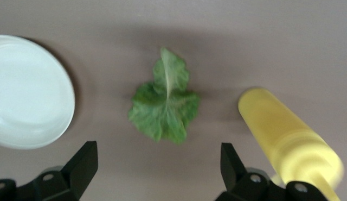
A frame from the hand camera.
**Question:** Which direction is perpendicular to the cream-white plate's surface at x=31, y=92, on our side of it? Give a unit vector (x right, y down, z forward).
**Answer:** [-0.02, 0.41, -0.91]

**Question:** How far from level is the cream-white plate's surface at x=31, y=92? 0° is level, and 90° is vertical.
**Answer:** 1 degree.

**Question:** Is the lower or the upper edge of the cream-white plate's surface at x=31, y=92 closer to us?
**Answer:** The upper edge.

